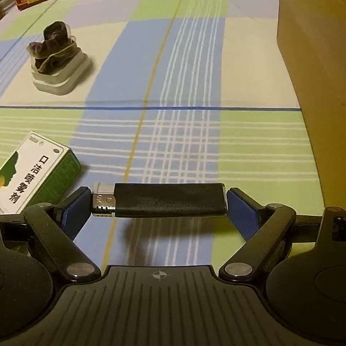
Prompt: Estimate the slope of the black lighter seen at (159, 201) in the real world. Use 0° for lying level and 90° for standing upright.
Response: 11 deg.

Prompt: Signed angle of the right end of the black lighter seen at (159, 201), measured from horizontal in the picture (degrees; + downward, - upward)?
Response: -1

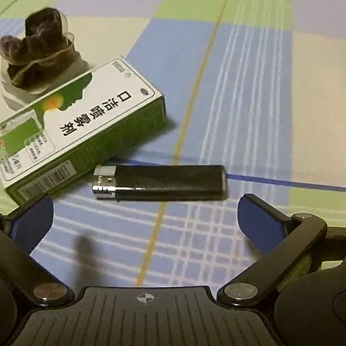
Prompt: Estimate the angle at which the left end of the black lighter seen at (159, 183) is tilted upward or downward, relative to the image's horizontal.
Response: 0 deg.

